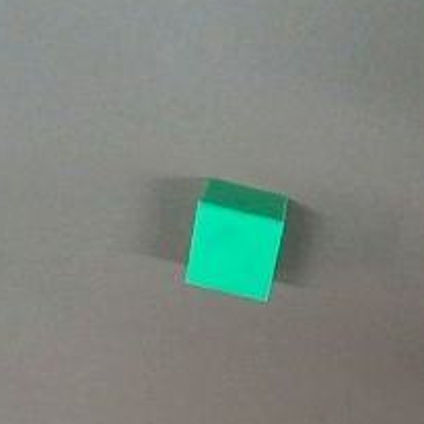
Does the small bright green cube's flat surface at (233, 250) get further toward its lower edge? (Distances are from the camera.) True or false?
True
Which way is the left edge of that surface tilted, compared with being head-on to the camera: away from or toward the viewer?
Away
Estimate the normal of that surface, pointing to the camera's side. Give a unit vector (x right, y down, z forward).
(-0.18, 0.20, -0.96)
